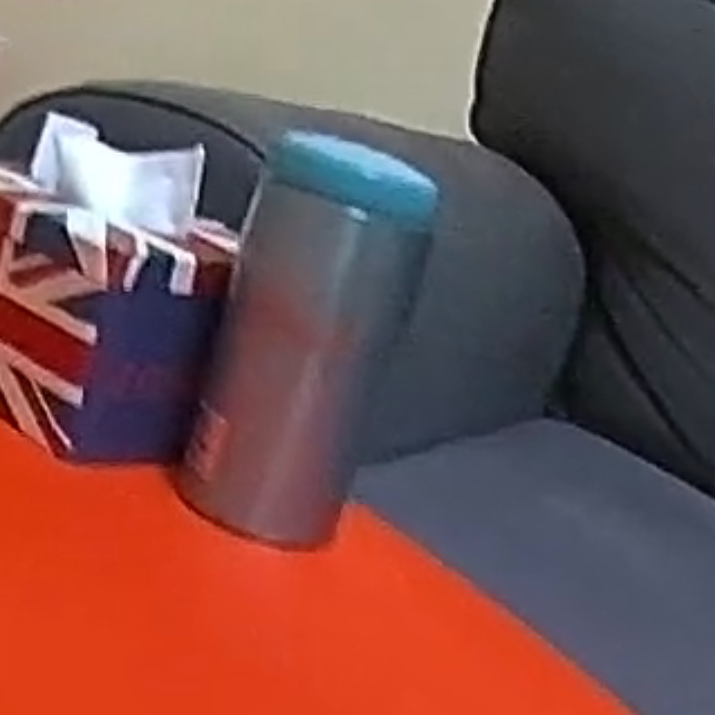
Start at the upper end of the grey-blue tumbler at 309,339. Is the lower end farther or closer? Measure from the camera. farther
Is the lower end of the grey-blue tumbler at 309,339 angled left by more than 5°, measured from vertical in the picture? yes
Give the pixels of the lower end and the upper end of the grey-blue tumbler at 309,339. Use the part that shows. 248,534 and 367,146
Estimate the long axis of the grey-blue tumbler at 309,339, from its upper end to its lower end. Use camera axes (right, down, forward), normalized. (-0.32, 0.92, 0.23)
